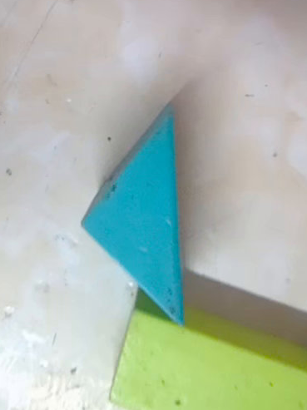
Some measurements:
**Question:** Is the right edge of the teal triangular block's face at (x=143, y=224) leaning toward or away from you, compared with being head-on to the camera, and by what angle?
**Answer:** toward by 4°

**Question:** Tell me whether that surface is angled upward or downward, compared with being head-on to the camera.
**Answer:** down

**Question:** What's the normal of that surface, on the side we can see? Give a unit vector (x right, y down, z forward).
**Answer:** x=-0.05, y=0.28, z=-0.96

